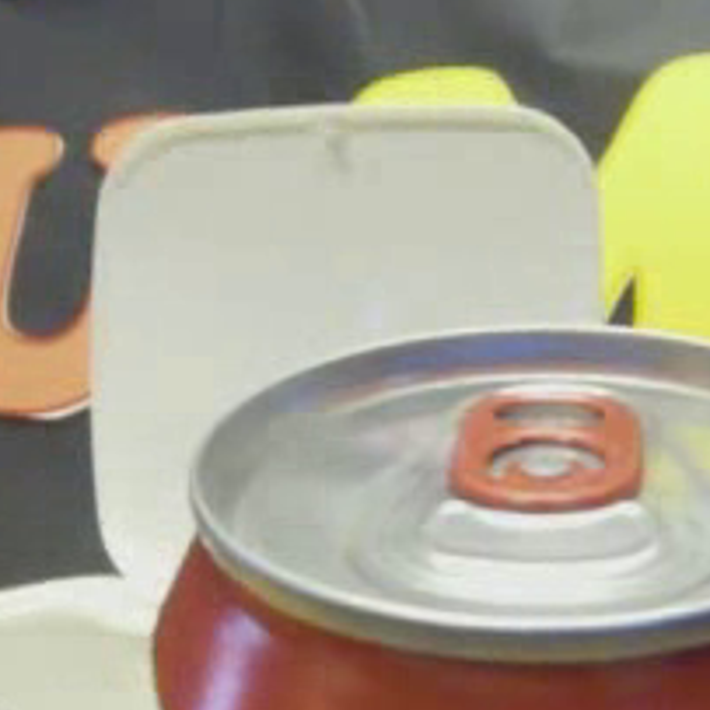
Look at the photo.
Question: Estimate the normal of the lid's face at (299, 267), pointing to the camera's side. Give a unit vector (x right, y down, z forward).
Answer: [-0.34, 0.03, -0.94]

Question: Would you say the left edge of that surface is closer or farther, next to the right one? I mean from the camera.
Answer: farther

